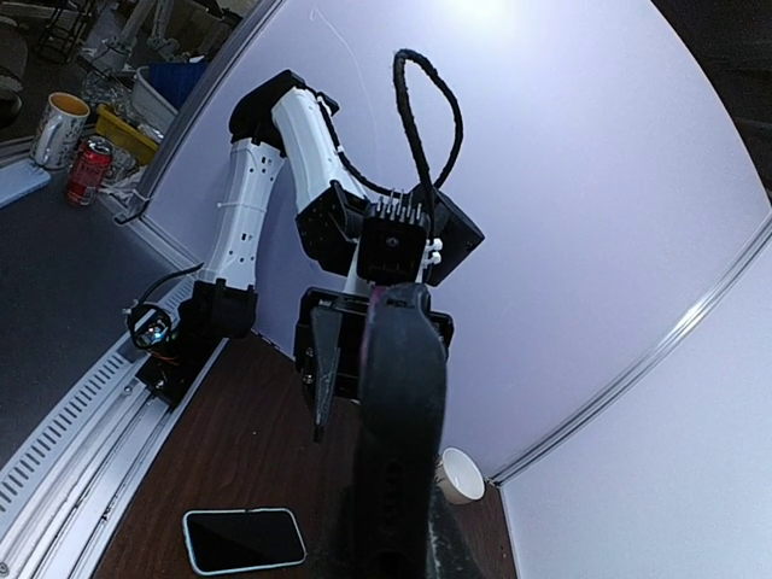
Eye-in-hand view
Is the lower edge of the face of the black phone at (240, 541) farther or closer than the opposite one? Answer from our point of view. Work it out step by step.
Normal (right, down, forward): x=0.64, y=-0.68, z=-0.35
Result: Closer

